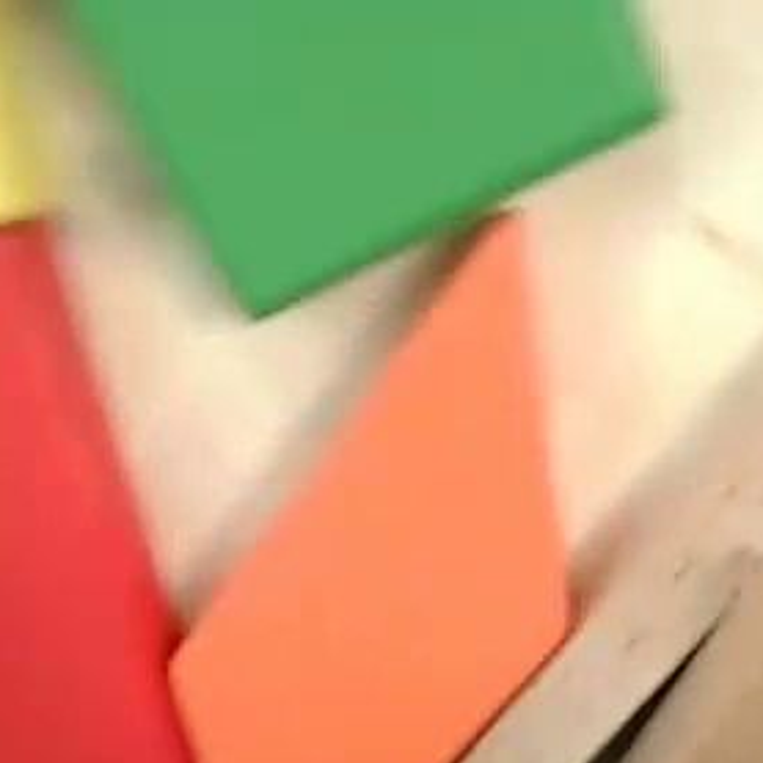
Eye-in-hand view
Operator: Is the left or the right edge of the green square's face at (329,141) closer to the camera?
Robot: The right edge
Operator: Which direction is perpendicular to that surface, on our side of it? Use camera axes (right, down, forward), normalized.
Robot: (-0.20, 0.23, -0.95)
